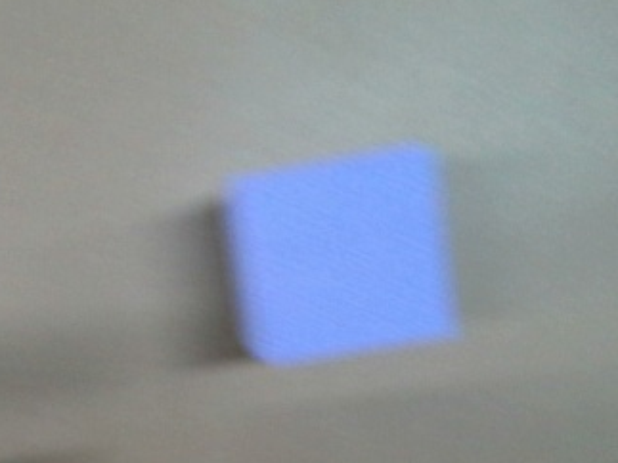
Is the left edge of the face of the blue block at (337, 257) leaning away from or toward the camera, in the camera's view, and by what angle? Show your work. Normal (right, down, forward): (0.17, -0.02, -0.98)
Result: toward the camera by 12 deg
